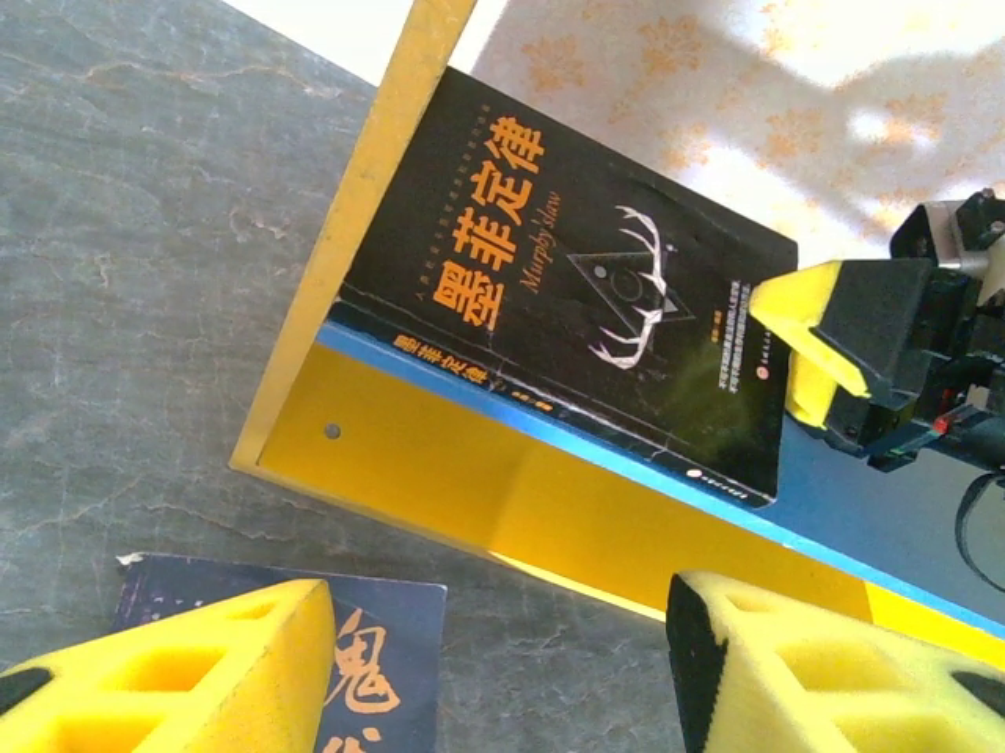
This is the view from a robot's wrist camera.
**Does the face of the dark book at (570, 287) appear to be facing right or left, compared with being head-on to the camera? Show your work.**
Normal (right, down, forward): x=0.41, y=-0.35, z=-0.84
Result: right

